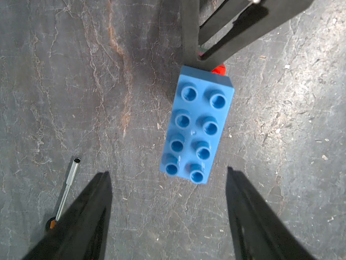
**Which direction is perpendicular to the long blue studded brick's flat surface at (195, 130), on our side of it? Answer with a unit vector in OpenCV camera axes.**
x=-0.12, y=0.43, z=-0.90

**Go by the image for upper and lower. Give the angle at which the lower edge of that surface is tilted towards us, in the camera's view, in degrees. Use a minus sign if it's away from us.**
-25

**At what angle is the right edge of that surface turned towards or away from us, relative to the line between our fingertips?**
9° towards us

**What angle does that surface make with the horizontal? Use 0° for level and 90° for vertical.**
4°

